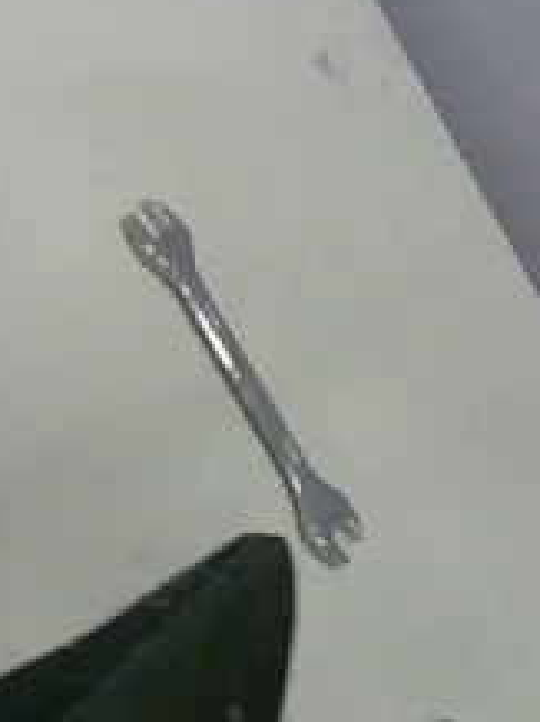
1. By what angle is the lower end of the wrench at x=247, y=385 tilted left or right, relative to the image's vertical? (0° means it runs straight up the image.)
Right by 31°.
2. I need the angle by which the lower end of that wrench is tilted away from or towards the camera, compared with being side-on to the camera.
Towards by 1°.
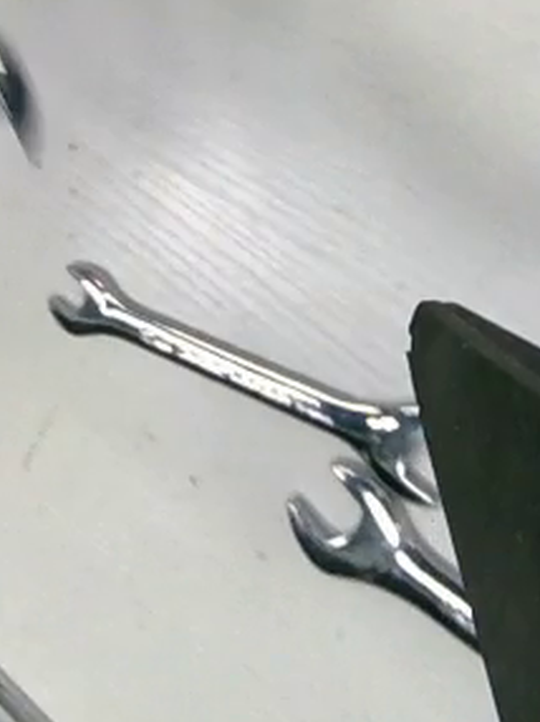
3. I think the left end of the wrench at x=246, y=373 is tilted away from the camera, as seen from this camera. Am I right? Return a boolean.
True
